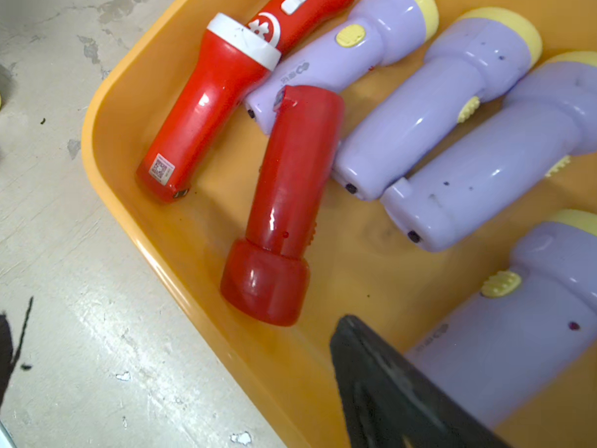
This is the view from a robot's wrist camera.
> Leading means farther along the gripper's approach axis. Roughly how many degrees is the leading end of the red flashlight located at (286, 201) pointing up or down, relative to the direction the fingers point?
Up by 61 degrees
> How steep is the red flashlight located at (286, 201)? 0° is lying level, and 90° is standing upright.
11 degrees
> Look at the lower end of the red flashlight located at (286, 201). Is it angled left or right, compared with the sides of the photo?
Left
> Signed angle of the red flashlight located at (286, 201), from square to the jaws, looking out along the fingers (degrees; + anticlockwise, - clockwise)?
-18
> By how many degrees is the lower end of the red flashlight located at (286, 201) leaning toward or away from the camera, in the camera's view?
0 degrees
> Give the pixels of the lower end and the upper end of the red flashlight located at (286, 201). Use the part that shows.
(255, 318) and (316, 87)
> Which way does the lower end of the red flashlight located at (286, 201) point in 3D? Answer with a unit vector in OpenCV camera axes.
(-0.29, 0.96, 0.04)
